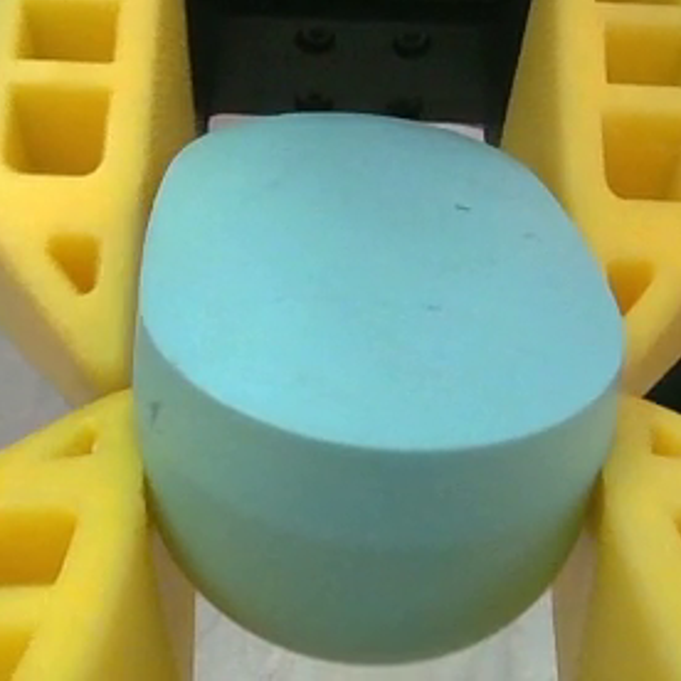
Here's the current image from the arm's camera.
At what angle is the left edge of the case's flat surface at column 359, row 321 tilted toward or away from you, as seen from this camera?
Toward me by 6 degrees.

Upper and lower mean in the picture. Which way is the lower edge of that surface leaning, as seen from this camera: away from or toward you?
Toward me.

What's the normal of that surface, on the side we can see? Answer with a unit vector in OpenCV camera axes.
[0.06, -0.72, -0.69]

